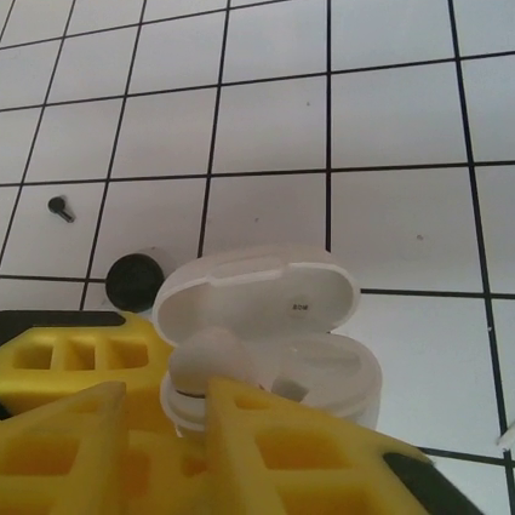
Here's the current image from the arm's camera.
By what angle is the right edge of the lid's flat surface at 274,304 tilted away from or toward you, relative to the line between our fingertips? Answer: toward by 5 degrees
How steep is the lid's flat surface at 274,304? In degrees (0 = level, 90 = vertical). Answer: 60 degrees
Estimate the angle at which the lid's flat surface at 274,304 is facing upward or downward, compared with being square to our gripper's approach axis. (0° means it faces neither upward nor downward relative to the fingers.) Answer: down by 8 degrees
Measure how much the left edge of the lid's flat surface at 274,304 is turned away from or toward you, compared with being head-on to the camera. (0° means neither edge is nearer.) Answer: toward by 8 degrees
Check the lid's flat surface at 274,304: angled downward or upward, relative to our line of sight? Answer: down
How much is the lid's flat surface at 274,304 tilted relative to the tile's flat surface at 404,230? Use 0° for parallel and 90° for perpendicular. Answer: 60 degrees
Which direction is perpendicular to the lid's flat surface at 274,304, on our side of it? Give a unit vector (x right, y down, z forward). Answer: (0.08, 0.62, -0.78)
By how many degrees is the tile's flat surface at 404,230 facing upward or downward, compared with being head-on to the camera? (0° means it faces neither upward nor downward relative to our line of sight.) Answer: up by 24 degrees
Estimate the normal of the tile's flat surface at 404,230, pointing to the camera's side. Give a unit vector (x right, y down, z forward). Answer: (-0.15, -0.35, -0.92)
